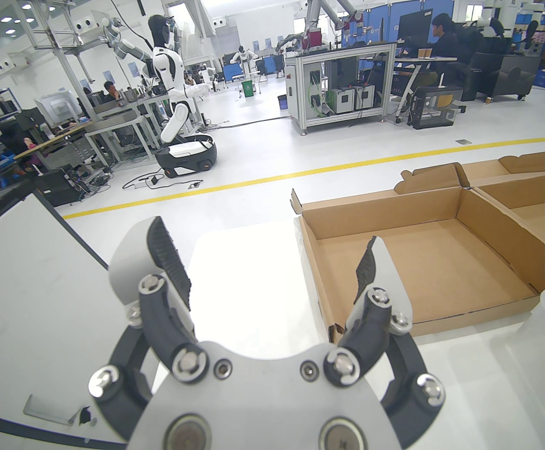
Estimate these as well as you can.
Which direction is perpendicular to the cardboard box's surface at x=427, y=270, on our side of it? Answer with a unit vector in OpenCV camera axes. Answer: x=-0.16, y=-0.77, z=-0.62
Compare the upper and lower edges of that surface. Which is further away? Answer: upper
